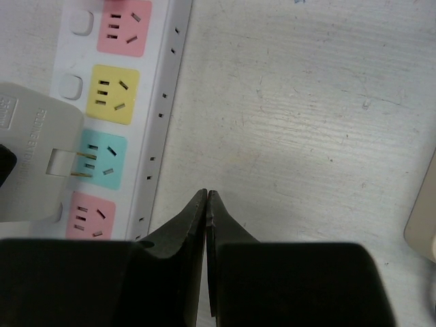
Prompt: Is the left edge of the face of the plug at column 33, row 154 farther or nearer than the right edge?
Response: nearer

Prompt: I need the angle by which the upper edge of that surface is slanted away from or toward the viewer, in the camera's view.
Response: 12° toward

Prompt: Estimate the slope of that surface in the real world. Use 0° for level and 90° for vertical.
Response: 84°

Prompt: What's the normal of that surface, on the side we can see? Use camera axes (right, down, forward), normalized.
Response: [0.93, 0.19, -0.32]

